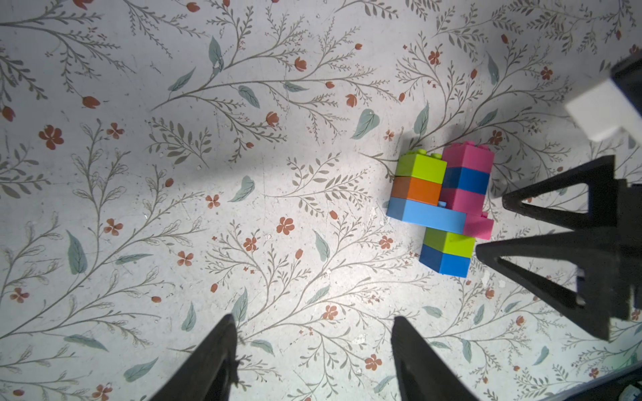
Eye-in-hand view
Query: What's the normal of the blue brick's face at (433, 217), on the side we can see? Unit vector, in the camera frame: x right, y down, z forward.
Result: x=0.16, y=0.07, z=-0.98
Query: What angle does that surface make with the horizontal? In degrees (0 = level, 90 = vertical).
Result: 1 deg.
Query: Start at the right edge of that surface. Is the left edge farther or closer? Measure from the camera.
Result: Closer.
